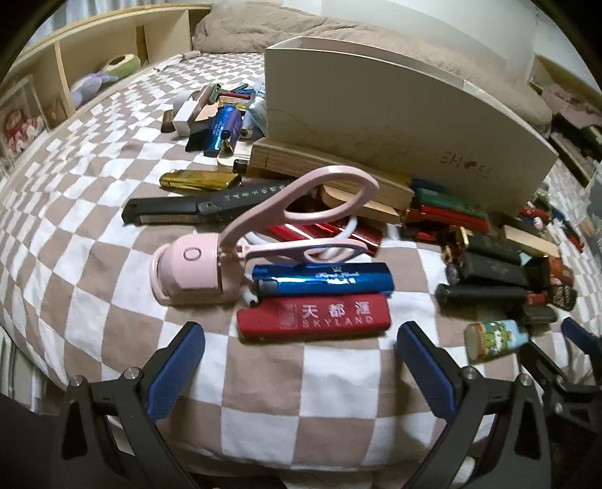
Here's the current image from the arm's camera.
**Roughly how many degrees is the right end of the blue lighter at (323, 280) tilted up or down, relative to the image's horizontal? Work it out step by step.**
Ends: right (394, 277); left (251, 281)
Result: 2° up

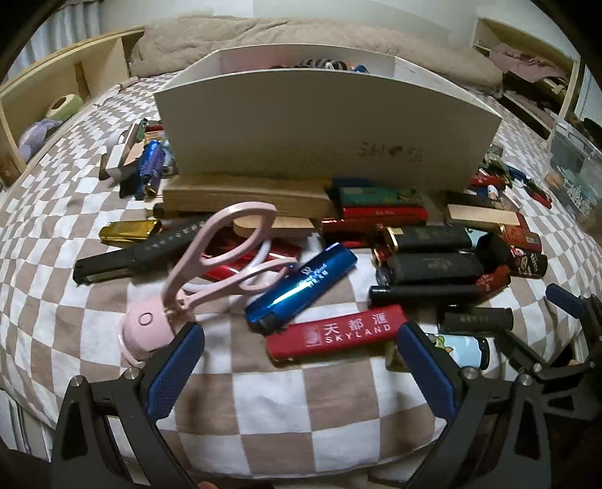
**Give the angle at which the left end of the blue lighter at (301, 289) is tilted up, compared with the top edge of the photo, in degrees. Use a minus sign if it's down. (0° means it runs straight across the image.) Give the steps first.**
Ends: left (251, 329); right (350, 248)
Result: -39

